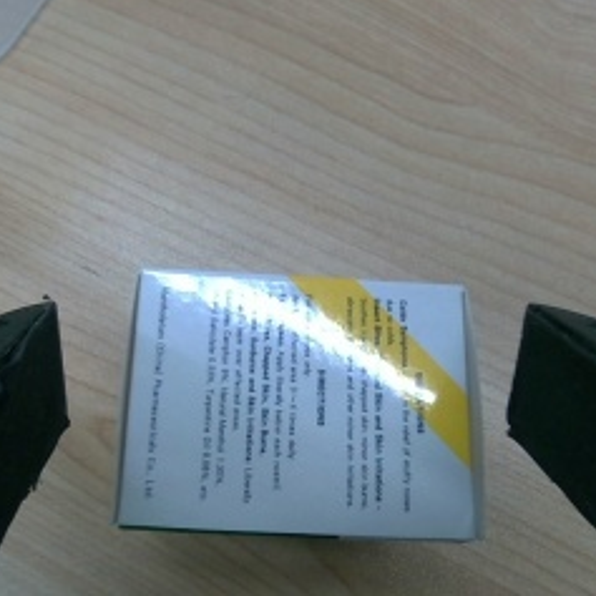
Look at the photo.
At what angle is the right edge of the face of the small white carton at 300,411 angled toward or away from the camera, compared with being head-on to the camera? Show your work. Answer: Normal (right, down, forward): x=0.14, y=-0.23, z=-0.96
Result: 8 degrees away from the camera
